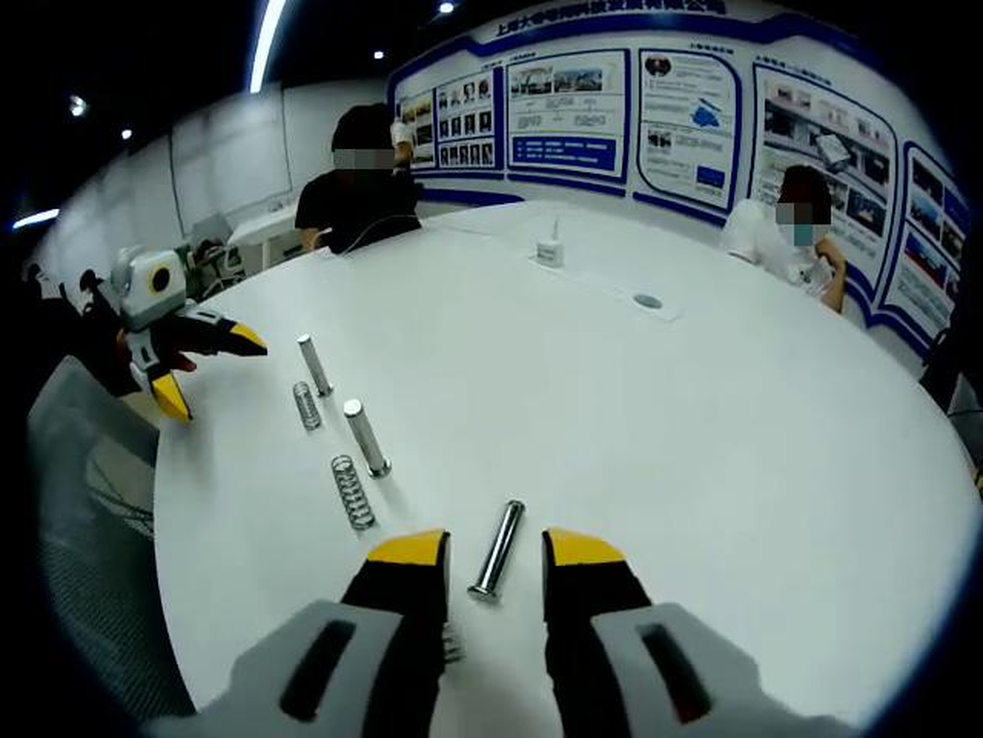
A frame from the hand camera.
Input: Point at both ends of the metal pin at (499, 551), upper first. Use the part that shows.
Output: (517, 501) and (481, 600)
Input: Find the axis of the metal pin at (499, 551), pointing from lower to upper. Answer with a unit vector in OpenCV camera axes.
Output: (0.32, -0.53, 0.78)
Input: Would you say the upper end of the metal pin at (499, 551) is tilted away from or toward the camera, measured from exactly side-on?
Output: Away.
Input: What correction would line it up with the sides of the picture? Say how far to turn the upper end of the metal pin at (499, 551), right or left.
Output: Turn it 20 degrees left.
